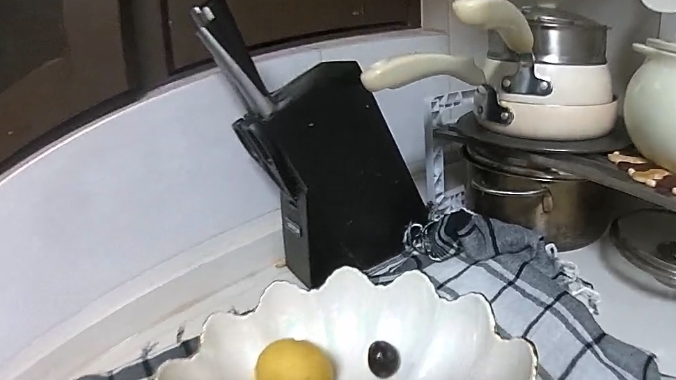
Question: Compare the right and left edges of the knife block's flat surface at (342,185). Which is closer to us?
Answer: Left.

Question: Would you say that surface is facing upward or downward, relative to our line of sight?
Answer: Down.

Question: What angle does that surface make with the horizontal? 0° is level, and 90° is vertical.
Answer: 90 degrees.

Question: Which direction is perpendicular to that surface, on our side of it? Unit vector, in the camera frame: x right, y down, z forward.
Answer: (0.42, 0.25, -0.87)

